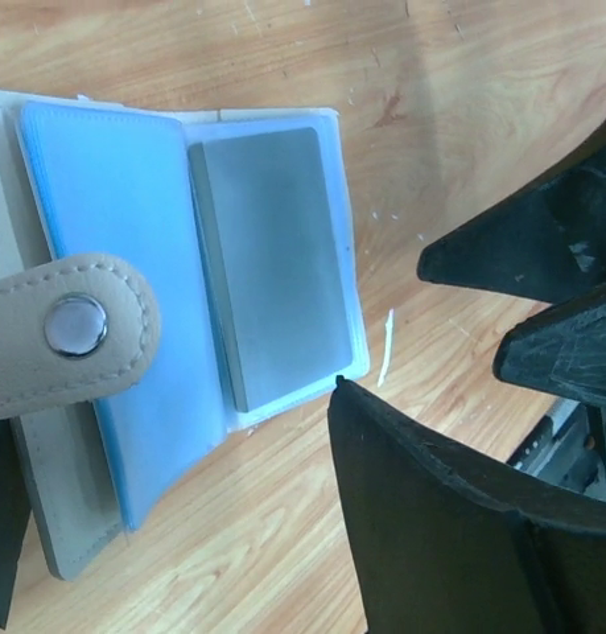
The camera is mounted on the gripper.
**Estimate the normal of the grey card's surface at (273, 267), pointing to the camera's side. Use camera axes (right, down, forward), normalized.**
x=0.71, y=0.04, z=-0.70

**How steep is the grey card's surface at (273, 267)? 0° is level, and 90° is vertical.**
2°

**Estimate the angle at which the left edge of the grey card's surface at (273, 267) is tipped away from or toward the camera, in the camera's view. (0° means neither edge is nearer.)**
43° toward

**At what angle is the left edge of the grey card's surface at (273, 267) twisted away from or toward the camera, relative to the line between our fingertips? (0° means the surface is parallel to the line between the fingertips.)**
34° toward

